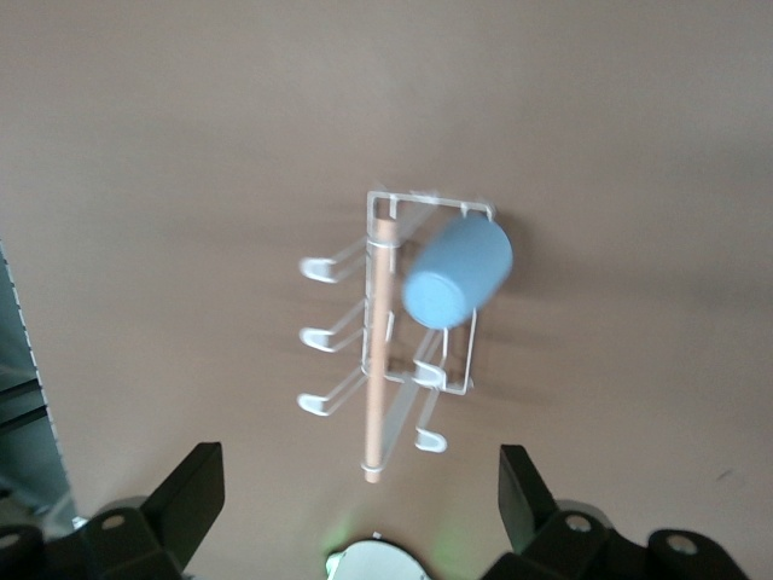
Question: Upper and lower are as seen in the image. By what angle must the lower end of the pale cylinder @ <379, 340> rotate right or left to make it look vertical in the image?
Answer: turn it right by 3 degrees

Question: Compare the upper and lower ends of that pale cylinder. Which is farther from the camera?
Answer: the lower end

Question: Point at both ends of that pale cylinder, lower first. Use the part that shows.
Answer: <372, 467> and <385, 219>

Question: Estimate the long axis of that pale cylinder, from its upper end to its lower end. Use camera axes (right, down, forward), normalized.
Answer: x=-0.05, y=0.93, z=0.37

